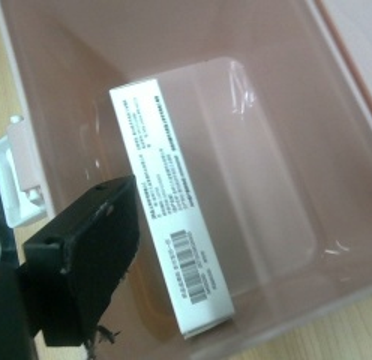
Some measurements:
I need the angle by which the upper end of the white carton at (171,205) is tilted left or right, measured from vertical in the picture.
18° left
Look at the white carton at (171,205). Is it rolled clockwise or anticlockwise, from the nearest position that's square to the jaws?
Anticlockwise
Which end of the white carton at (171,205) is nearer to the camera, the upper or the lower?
The lower end
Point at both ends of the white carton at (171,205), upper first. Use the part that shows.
(131,83) and (212,327)
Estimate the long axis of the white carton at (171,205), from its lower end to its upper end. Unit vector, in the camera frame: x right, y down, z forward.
(-0.32, -0.91, 0.27)
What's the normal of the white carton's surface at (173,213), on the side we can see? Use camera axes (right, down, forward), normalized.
(-0.06, -0.27, -0.96)
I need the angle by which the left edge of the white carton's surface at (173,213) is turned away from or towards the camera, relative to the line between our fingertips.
5° towards the camera
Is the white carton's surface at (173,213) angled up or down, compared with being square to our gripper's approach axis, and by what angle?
33° up
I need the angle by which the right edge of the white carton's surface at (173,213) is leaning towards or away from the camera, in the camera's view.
6° towards the camera
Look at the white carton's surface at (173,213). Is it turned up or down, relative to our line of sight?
Up
